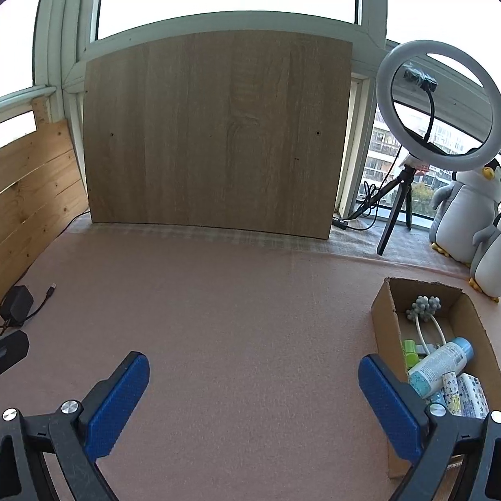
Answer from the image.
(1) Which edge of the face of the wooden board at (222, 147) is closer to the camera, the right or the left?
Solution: Right.
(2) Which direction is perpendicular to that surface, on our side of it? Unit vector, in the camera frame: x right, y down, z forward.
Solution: (-0.11, 0.43, -0.90)
